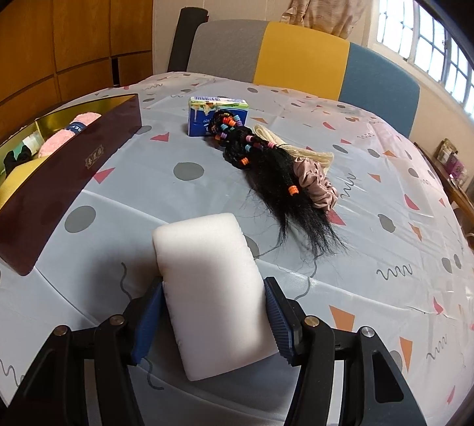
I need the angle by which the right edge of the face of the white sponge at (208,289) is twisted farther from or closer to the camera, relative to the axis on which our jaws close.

2° closer

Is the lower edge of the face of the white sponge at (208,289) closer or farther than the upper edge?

closer

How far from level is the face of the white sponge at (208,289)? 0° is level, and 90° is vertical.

11°

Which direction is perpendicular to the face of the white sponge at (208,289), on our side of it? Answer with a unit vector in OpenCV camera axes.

(0.06, -0.58, -0.81)

